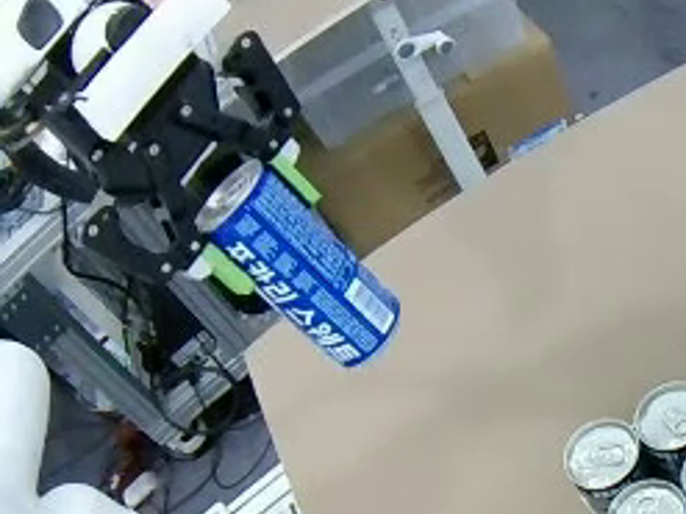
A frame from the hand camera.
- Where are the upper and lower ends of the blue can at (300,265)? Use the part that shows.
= (221,183) and (380,347)
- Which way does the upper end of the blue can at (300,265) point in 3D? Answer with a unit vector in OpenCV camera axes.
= x=-0.64, y=-0.66, z=-0.39
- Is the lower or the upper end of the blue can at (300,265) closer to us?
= Upper
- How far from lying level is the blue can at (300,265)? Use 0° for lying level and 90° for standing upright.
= 75°
